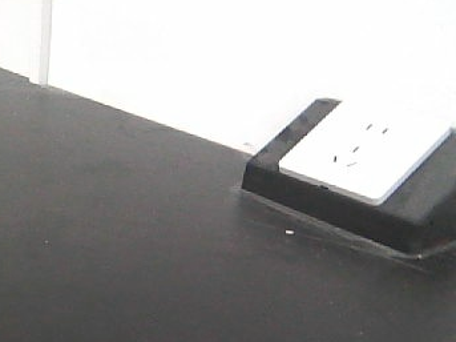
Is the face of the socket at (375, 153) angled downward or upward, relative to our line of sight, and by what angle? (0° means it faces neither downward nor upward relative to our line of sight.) up by 52 deg
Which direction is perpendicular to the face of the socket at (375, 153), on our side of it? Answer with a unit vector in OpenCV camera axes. x=-0.12, y=-0.78, z=-0.62
